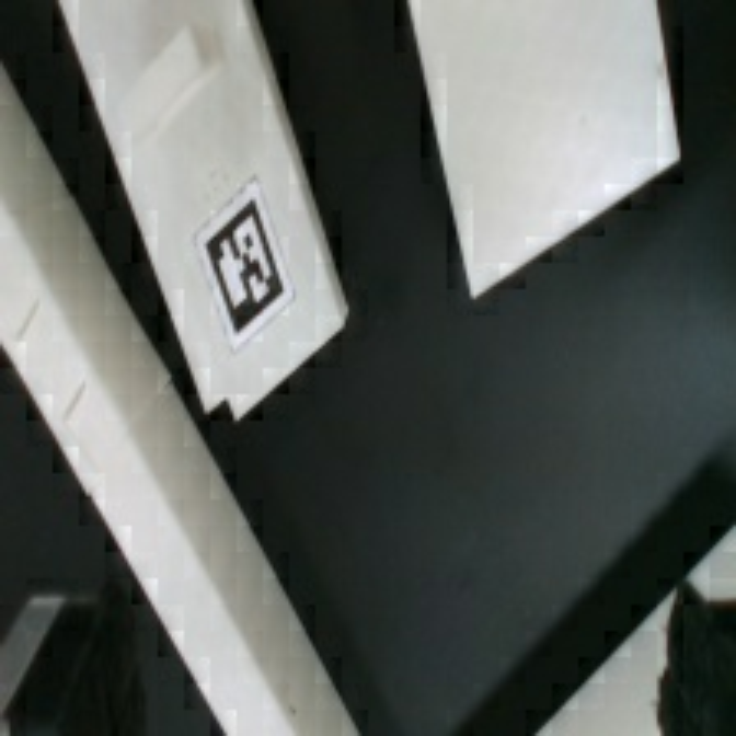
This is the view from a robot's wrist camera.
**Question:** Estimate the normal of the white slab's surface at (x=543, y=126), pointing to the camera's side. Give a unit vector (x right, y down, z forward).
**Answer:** x=-0.11, y=0.30, z=-0.95

